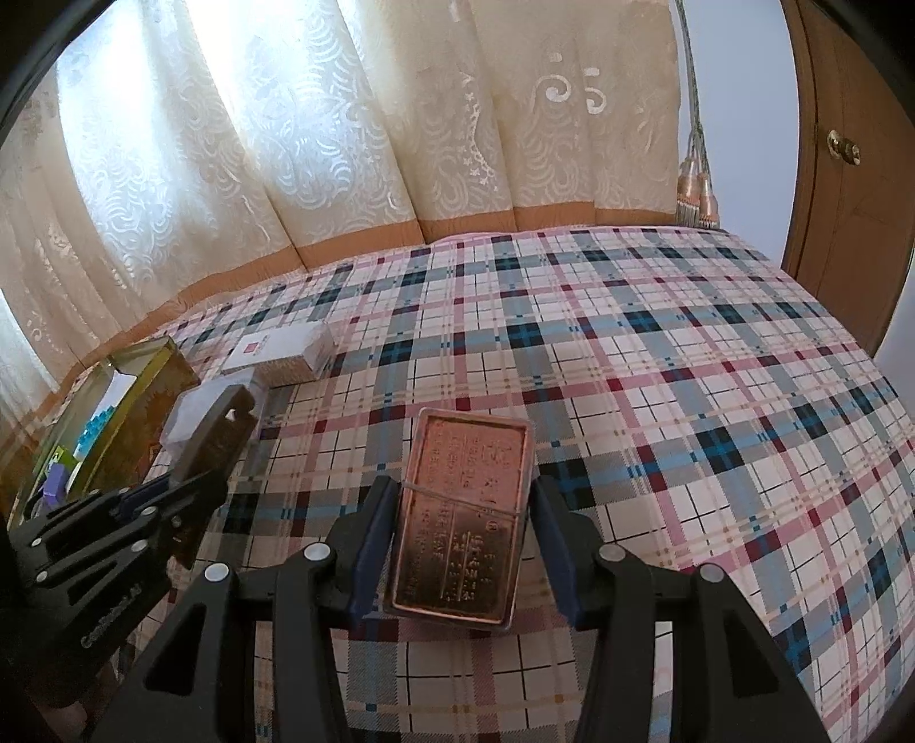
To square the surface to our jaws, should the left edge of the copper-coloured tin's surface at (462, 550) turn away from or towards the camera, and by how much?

turn it away from the camera by 1°

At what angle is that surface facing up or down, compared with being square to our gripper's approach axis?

up by 41°

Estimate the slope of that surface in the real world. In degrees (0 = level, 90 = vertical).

21°

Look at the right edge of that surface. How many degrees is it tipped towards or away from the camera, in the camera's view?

away by 1°

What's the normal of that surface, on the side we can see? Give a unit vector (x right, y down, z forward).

(0.01, -0.49, -0.87)

